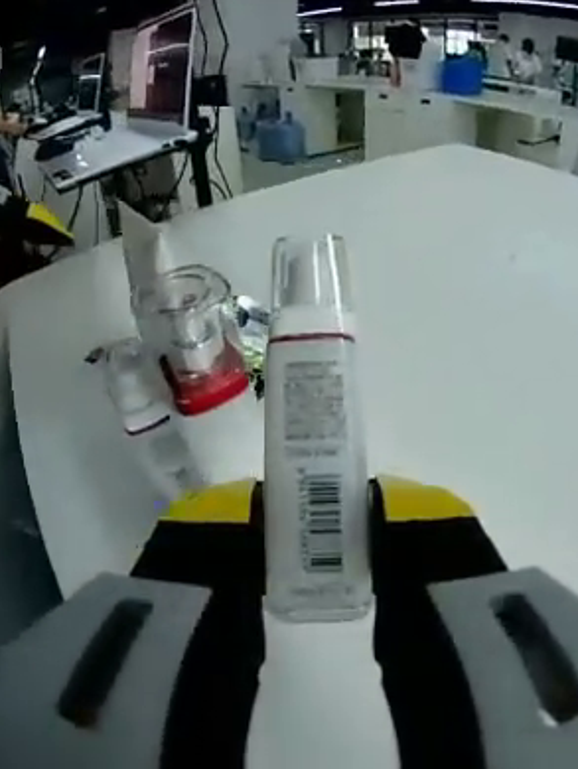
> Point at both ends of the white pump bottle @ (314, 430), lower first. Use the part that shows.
(318, 623) and (311, 233)
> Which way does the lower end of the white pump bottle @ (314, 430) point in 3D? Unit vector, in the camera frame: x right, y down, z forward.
[-0.01, 0.93, -0.37]
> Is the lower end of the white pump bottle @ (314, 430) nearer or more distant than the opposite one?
Nearer.
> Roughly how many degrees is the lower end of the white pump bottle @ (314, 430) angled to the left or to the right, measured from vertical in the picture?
1 degree right.
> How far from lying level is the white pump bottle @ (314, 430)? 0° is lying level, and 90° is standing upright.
24 degrees.
